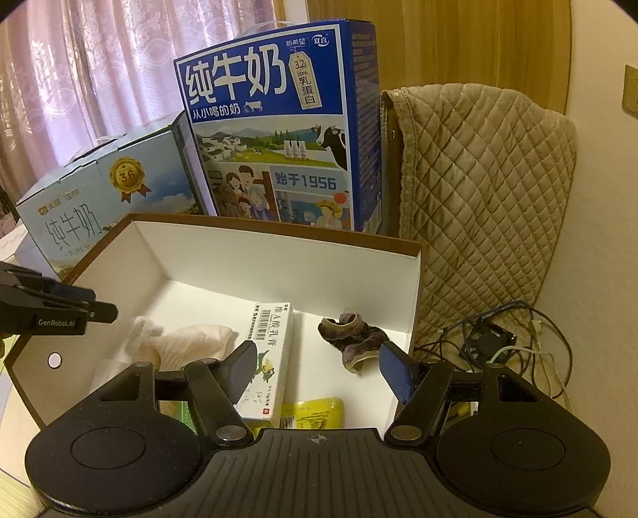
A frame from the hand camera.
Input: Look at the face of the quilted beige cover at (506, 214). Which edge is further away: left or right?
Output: right
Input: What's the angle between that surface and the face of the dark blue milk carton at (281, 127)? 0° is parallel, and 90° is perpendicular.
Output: 34 degrees
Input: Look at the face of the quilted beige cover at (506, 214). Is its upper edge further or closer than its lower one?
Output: closer
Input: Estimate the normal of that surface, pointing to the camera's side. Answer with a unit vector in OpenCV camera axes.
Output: x=0.13, y=0.54, z=-0.83
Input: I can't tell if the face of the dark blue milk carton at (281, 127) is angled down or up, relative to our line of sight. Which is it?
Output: down
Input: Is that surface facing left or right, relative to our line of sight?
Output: left
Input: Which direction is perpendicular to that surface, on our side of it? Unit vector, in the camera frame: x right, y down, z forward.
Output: x=-0.42, y=0.63, z=-0.66
